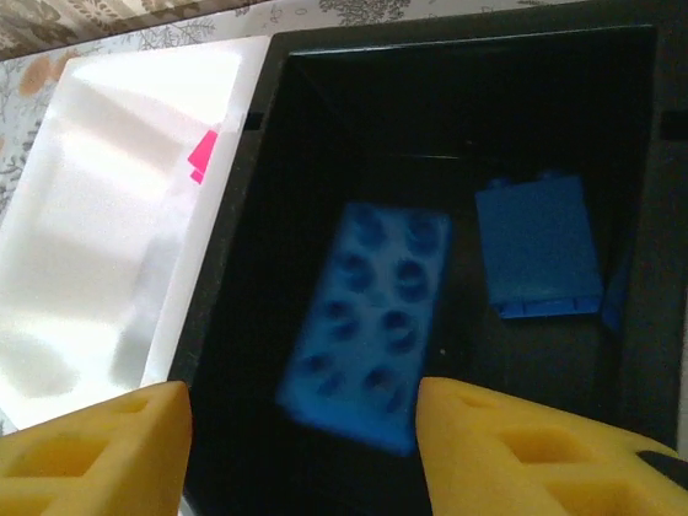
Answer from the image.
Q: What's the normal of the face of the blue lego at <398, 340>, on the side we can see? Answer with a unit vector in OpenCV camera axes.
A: [-0.37, -0.25, -0.89]
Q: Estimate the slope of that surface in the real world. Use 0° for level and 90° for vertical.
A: 1°
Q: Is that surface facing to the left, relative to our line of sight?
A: yes
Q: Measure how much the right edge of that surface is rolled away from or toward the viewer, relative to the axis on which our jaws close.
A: toward the viewer by 27°
